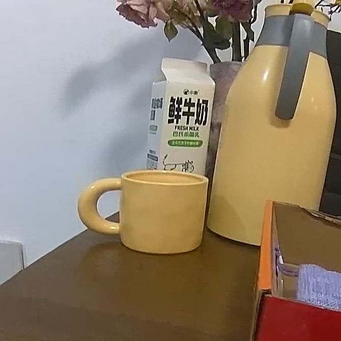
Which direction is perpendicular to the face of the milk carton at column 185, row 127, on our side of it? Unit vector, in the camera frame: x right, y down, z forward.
x=0.27, y=0.12, z=-0.95
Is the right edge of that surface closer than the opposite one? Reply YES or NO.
NO
